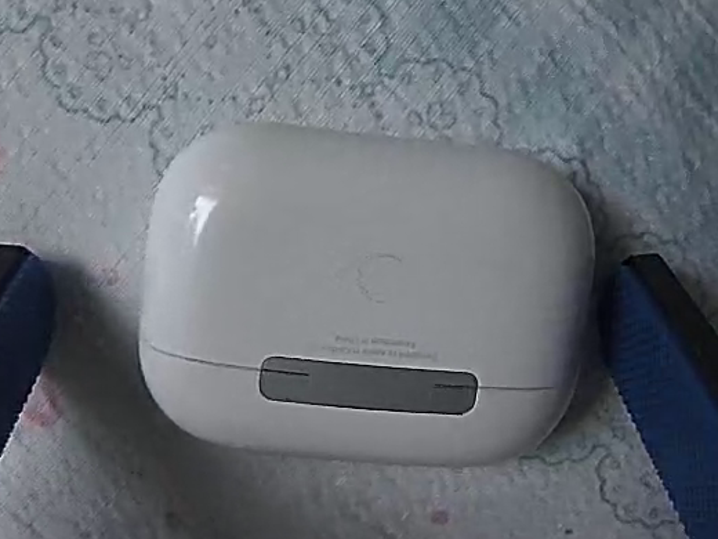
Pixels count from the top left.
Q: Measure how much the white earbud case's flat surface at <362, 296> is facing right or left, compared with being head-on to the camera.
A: 2 degrees left
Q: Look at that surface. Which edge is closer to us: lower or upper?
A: upper
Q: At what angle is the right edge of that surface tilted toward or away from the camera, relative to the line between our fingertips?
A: 5 degrees toward
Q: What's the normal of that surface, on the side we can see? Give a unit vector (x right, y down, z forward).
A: x=-0.04, y=0.11, z=-0.99
